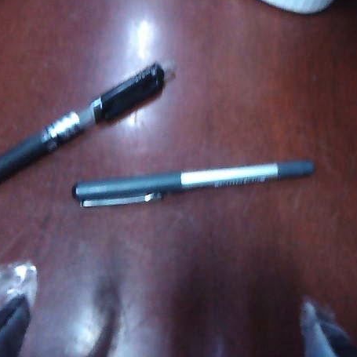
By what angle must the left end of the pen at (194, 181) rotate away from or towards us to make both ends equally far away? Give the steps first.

Ends: left (73, 196); right (313, 165)
Axis, right to left (right, down, forward): [-0.99, 0.13, -0.06]
Result: Turn it 7 deg away from us

